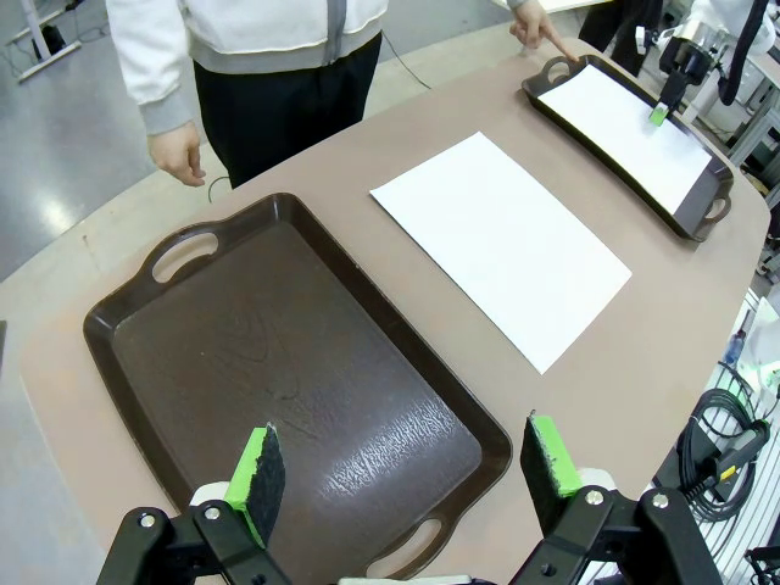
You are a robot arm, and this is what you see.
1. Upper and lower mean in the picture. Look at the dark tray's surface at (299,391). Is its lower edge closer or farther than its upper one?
closer
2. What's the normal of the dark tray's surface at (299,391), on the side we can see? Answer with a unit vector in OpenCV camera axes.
(0.11, -0.44, -0.89)
